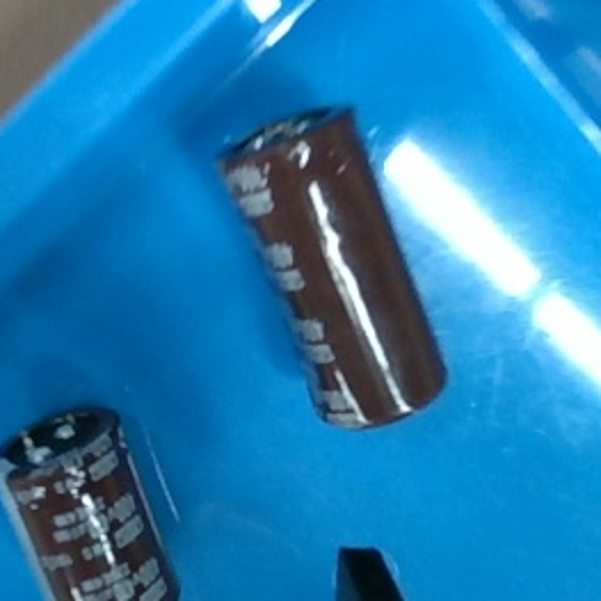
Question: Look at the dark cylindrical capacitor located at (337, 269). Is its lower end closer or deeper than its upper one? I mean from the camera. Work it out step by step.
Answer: Ends: lower (391, 421); upper (283, 120)
Axis, upper to lower (right, down, forward): [0.33, 0.89, 0.32]
Result: deeper

